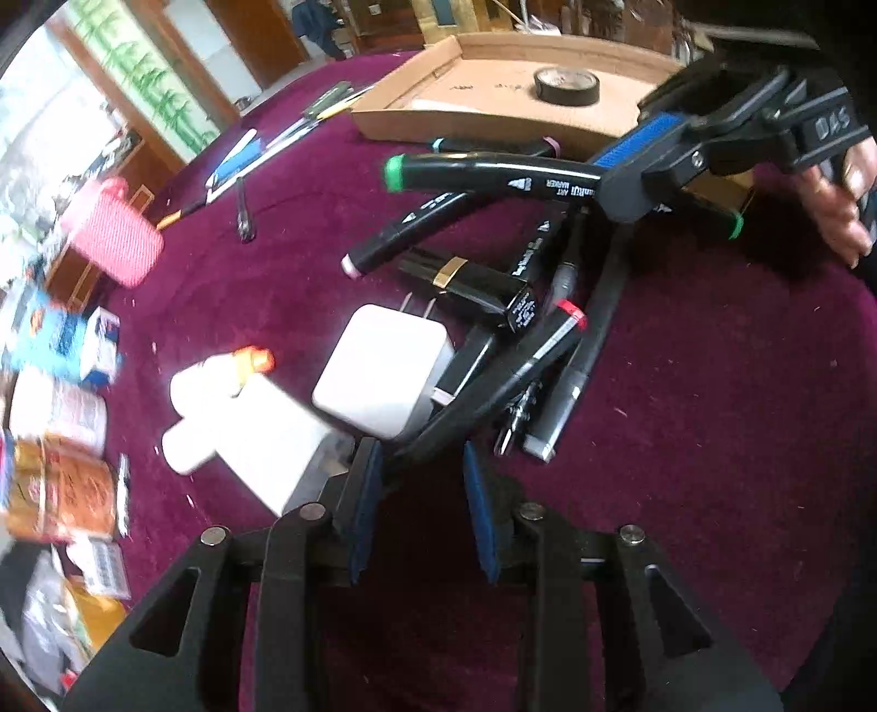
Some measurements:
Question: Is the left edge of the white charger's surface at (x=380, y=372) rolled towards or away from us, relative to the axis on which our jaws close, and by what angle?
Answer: away from us by 17 degrees

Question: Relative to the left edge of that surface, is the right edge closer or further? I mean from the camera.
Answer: closer

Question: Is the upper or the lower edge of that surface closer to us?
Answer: the lower edge

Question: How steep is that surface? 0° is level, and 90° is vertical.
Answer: 2 degrees

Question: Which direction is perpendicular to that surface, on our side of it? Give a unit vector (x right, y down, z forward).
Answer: x=-0.23, y=-0.36, z=-0.90

